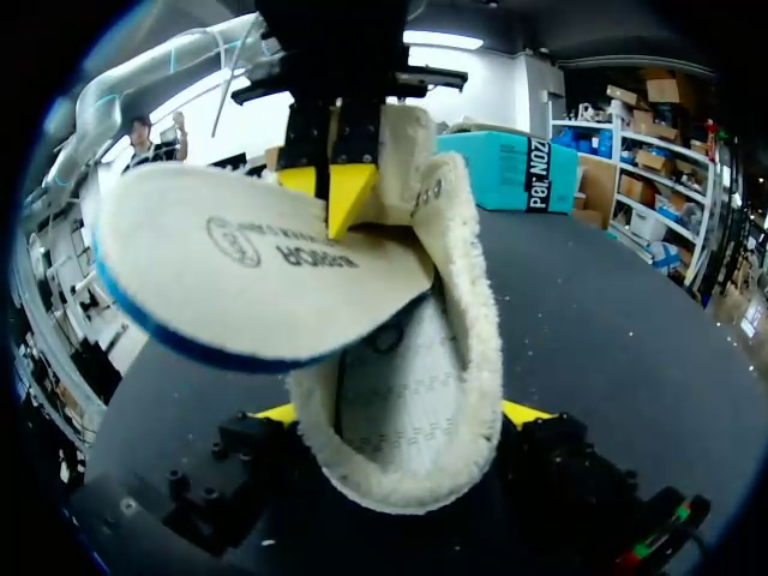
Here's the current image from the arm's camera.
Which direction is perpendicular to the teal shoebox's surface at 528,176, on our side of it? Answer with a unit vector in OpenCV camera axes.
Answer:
(0.11, 0.52, -0.84)
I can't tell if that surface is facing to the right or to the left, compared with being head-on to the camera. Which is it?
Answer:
Right.
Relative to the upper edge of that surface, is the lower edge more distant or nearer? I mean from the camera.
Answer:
More distant.
